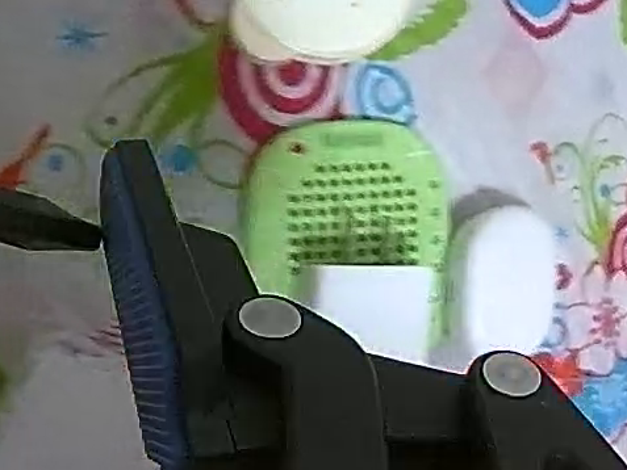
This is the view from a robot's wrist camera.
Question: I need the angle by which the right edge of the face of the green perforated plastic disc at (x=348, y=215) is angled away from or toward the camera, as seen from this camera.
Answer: 20 deg away.

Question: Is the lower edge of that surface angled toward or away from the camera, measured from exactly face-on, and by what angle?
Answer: 3 deg toward.

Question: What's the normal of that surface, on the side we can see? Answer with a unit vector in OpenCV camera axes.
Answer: (0.30, -0.03, -0.95)

